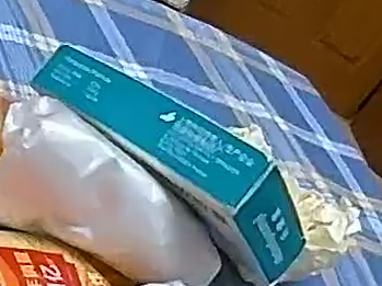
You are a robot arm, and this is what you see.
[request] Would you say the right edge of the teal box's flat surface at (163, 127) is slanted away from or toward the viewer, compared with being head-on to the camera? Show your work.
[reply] Normal (right, down, forward): x=-0.29, y=-0.53, z=-0.80
Result: toward the viewer
